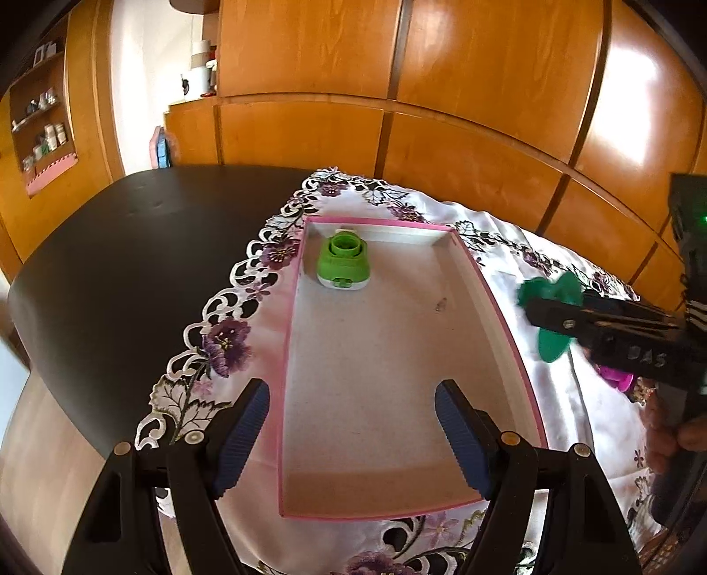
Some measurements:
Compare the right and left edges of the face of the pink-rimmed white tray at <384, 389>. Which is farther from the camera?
the right edge

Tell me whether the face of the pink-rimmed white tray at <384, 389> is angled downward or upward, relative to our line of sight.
upward

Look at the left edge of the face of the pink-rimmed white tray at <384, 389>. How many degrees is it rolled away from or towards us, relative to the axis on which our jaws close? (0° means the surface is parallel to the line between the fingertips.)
5° towards us

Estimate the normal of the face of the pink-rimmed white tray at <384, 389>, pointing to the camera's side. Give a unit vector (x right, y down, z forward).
[0.10, -0.71, -0.70]

